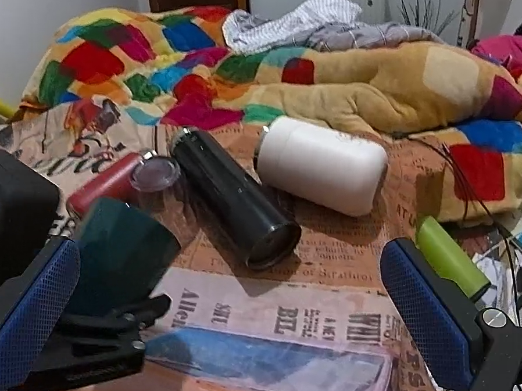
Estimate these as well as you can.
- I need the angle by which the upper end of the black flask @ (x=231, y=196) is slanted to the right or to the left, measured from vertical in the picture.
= To the left by 39°.
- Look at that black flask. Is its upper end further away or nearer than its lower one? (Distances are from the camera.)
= Further away.
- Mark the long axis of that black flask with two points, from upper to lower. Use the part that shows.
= (x=179, y=130) and (x=283, y=260)
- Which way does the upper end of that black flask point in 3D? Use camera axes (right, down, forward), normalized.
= [-0.54, -0.61, 0.58]
